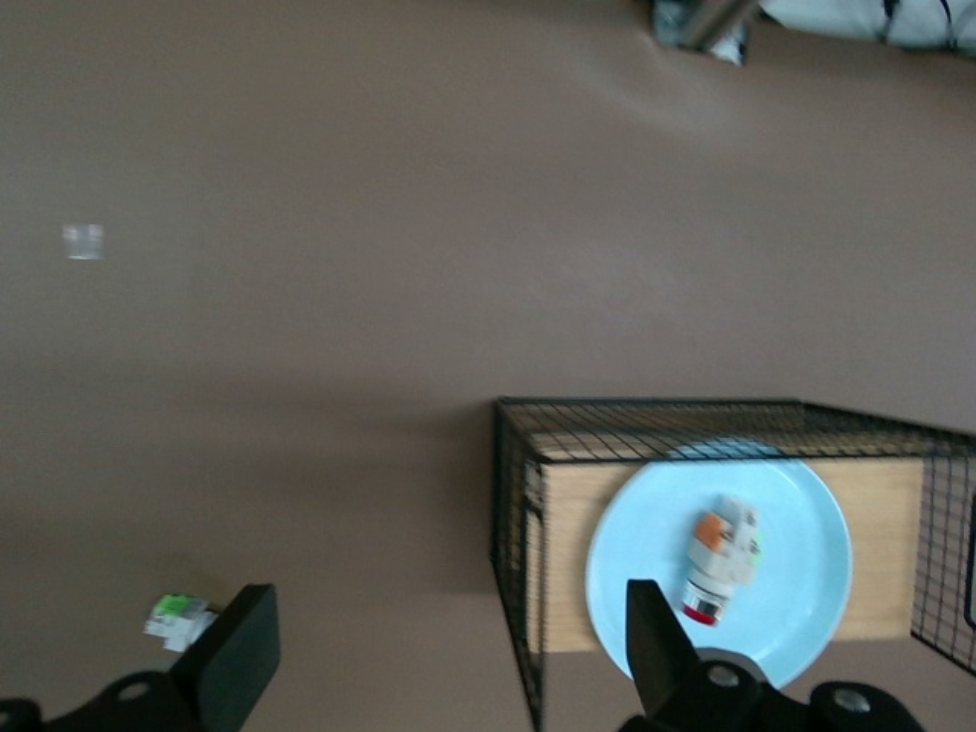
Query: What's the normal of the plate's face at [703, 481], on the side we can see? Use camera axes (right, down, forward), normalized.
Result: (0.09, 0.12, -0.99)
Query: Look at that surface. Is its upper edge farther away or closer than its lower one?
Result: Closer
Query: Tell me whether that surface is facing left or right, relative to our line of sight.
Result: Right
